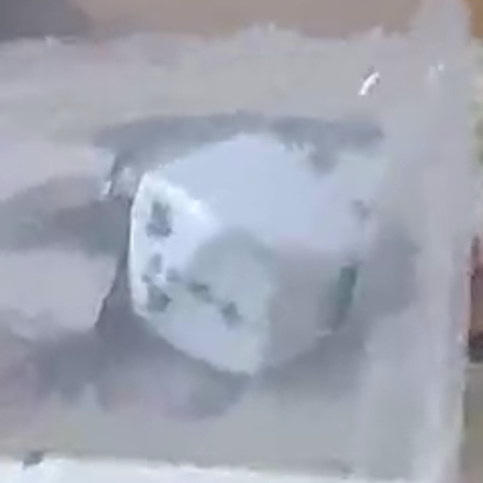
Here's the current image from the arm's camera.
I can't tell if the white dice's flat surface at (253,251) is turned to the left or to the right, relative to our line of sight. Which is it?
Left.
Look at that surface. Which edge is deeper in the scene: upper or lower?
Lower.
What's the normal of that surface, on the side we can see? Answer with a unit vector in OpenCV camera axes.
[-0.16, 0.48, -0.86]
